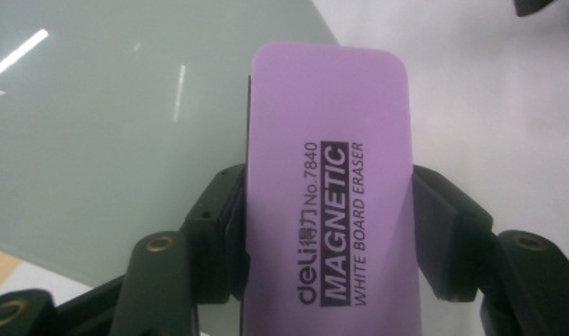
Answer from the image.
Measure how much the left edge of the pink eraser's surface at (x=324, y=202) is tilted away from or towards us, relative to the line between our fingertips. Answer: 8° towards.
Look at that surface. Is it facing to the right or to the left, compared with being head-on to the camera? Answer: Right.
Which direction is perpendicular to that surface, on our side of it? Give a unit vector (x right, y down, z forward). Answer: [0.09, -0.18, -0.98]
